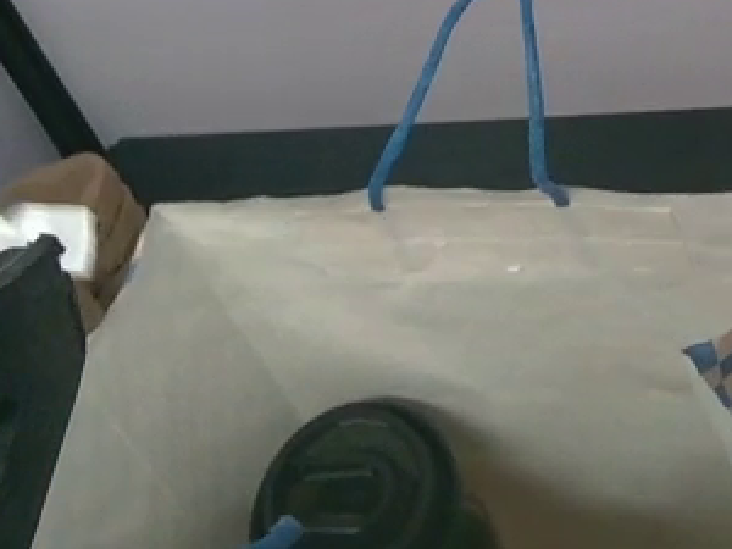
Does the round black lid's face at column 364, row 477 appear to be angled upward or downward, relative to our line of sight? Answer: upward
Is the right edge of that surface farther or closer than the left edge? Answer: closer
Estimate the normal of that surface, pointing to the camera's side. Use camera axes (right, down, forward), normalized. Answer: [-0.26, -0.66, -0.70]
